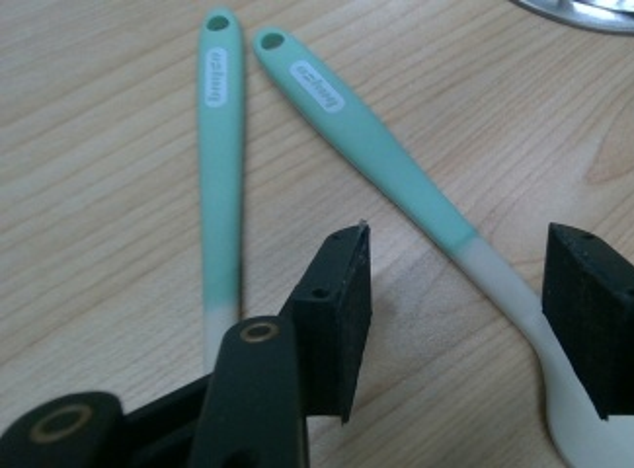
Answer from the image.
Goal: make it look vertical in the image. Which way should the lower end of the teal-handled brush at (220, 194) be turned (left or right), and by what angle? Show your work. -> Ends: lower (223, 369); upper (218, 7)
Result: Turn it left by 1 degree
